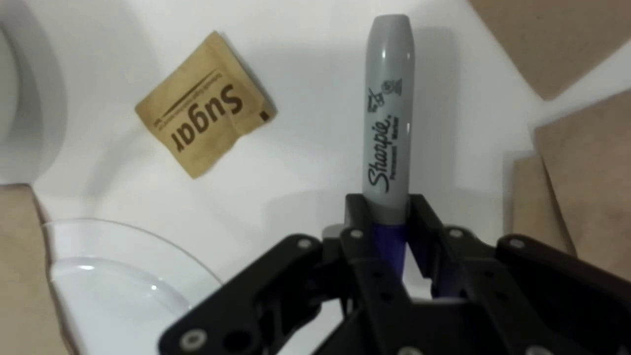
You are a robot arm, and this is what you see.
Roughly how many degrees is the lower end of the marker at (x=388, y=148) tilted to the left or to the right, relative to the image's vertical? To the left by 1 deg.
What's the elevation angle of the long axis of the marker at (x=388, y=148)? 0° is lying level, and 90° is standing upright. 8 deg.
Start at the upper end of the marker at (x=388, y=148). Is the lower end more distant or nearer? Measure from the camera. More distant.
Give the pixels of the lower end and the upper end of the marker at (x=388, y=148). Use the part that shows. (x=385, y=274) and (x=391, y=15)
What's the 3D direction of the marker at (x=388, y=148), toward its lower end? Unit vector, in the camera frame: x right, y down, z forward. [0.02, 0.98, 0.21]
